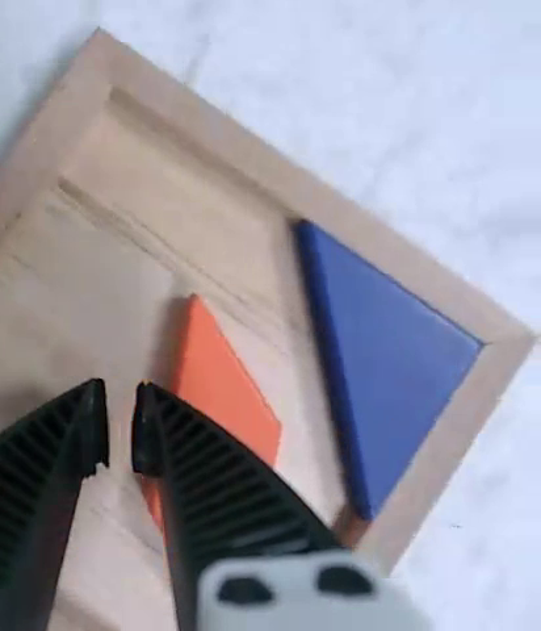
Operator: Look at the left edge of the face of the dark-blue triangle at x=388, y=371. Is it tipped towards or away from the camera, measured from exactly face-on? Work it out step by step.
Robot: Normal (right, down, forward): x=0.37, y=-0.07, z=-0.93
Result: towards
